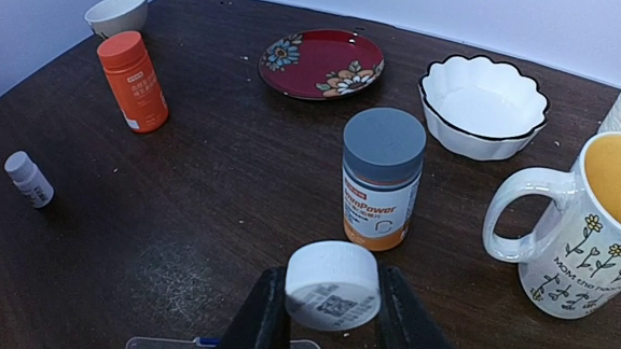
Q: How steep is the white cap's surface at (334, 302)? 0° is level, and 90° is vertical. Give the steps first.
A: Normal (right, down, forward): x=0.03, y=0.58, z=-0.82
Up: x=-0.07, y=-0.64, z=-0.77
Result: 75°
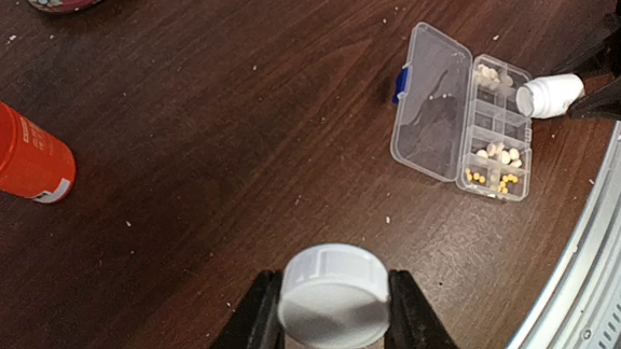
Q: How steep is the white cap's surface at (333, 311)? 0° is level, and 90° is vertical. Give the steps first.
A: Normal (right, down, forward): x=-0.07, y=0.45, z=-0.89
Up: x=0.10, y=-0.21, z=-0.97
Result: 40°
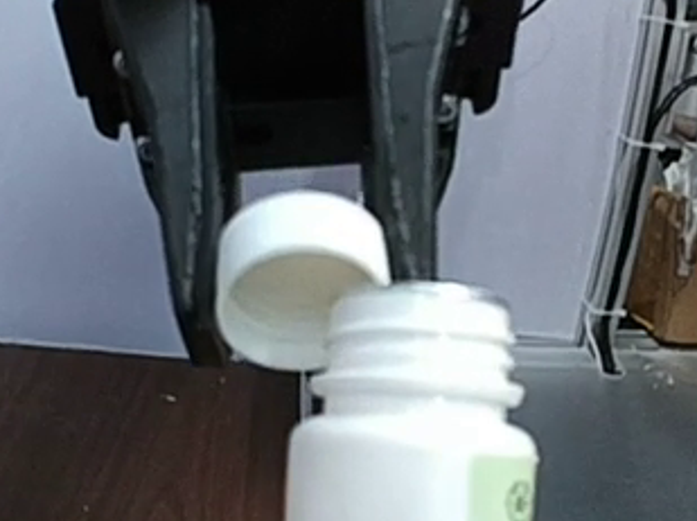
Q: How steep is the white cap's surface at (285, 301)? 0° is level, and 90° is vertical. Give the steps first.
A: Normal (right, down, forward): x=0.09, y=0.67, z=-0.74
Up: x=0.08, y=-0.92, z=-0.38
Result: 71°
